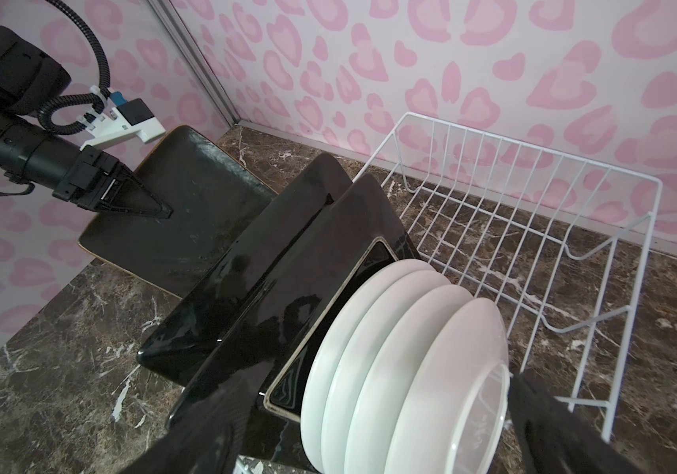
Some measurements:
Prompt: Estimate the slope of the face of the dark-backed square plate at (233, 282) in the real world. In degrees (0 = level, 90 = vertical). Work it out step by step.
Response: Normal (right, down, forward): [0.29, -0.10, -0.95]
Up: [-0.26, -0.53, -0.81]
Result: 42 deg.

